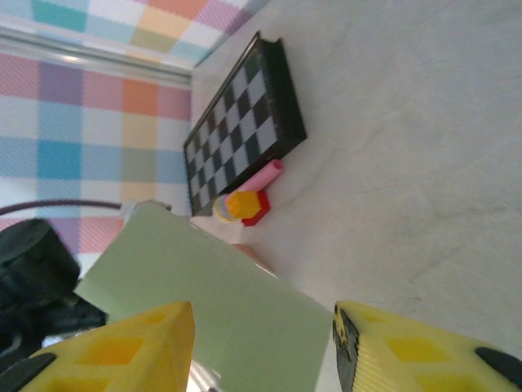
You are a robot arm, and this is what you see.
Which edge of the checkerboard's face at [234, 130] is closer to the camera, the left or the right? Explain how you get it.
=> Normal (right, down, forward): [-0.84, -0.01, -0.54]
Result: Right.
